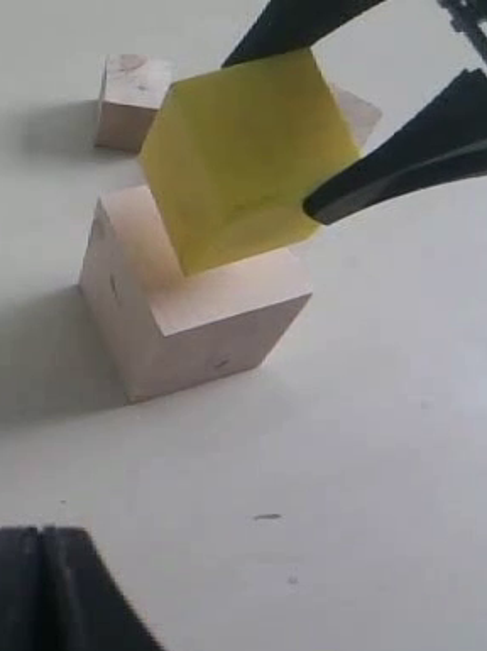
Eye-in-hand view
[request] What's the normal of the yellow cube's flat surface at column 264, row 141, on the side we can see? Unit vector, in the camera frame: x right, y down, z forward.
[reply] x=0.22, y=-0.10, z=-0.97
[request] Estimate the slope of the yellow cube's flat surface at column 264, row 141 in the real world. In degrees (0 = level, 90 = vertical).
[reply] 24 degrees
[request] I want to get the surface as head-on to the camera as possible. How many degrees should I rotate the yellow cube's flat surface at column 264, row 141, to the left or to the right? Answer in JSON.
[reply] {"turn": "left", "degrees": 14}
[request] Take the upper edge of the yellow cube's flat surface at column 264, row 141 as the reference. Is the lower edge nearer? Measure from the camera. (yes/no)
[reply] Yes
